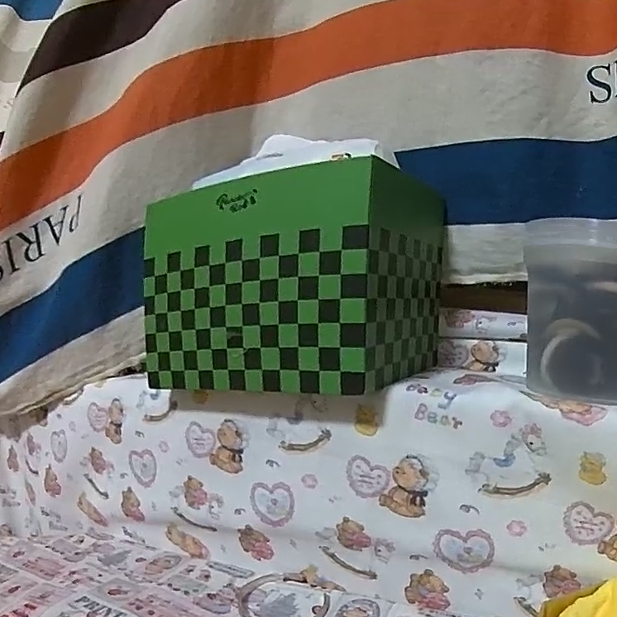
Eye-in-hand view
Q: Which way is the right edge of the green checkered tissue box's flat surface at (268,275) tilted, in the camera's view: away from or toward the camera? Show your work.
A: Normal (right, down, forward): (-0.52, 0.04, -0.86)
Result: Toward the camera.
